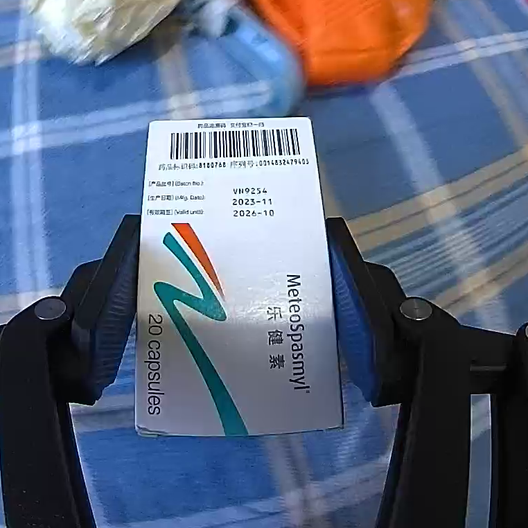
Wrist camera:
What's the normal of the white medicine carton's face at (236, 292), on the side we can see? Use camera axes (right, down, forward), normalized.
(0.08, -0.21, -0.97)

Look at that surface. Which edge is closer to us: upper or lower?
lower

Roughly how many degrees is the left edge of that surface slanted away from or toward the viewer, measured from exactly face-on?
toward by 1°

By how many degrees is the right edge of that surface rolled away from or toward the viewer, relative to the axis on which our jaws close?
away by 1°

